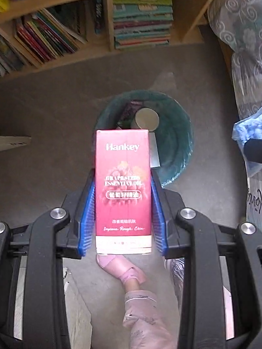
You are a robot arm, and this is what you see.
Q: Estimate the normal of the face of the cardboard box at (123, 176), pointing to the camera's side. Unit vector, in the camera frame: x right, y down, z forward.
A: [0.05, -0.09, -0.99]
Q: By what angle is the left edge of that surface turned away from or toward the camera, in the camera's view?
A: 1 deg toward
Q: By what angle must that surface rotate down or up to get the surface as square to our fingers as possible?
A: turn it 33 deg down
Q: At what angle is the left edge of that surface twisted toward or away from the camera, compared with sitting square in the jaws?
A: 0 deg
